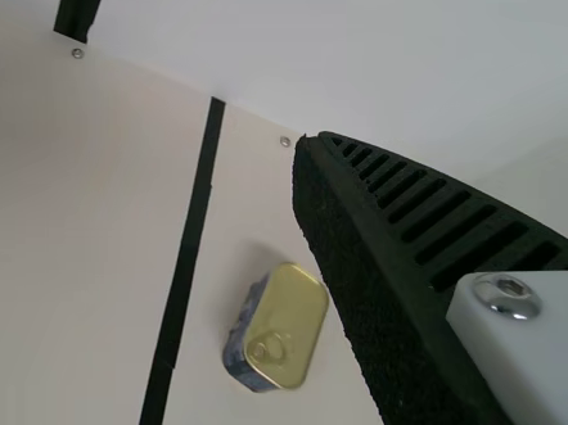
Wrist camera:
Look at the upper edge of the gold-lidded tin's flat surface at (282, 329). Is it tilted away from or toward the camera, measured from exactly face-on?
Away.

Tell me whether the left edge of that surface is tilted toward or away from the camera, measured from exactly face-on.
Toward.

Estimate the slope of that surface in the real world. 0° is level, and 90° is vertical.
2 deg.

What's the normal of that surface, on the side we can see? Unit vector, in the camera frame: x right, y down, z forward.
[0.49, -0.39, -0.78]

